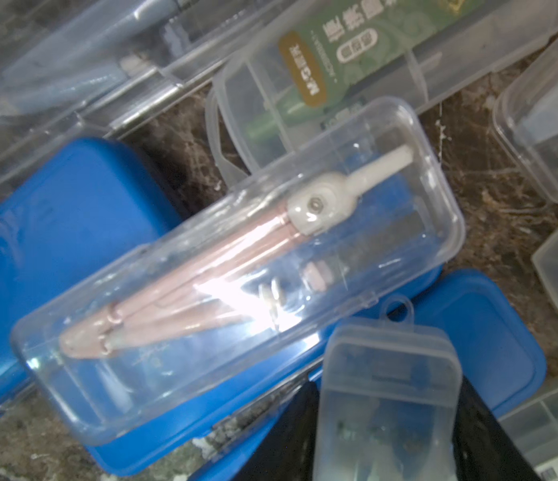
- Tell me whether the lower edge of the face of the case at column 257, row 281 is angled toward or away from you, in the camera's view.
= away from me
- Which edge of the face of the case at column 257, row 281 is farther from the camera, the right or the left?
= the left edge
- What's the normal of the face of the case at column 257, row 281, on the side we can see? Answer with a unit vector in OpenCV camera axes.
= (-0.31, 0.23, -0.92)
